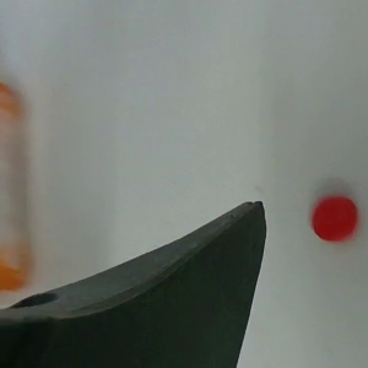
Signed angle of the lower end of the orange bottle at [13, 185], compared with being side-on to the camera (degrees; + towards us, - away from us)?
13

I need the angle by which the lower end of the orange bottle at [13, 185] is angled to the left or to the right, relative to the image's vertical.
2 deg to the right.

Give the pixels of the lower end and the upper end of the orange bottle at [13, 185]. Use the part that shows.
[17, 289] and [10, 82]

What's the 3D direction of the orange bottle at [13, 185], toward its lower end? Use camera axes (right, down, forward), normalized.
(0.10, 0.97, -0.20)

